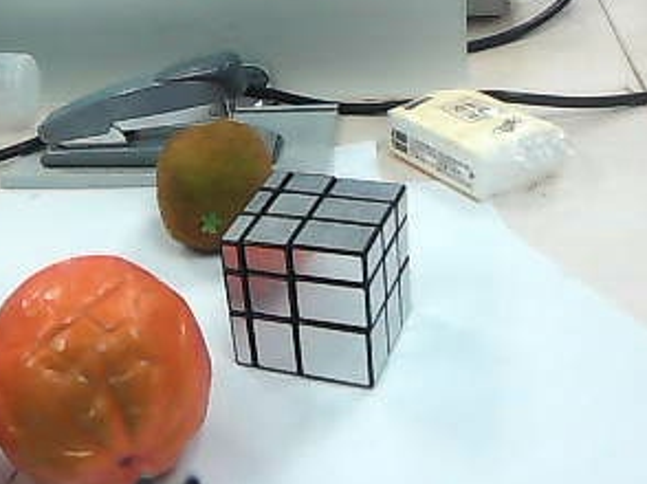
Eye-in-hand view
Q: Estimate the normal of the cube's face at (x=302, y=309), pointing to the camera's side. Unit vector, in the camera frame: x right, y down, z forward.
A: [-0.32, 0.48, -0.81]
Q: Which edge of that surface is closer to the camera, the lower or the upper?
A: the upper edge
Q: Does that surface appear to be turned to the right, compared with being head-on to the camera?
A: no
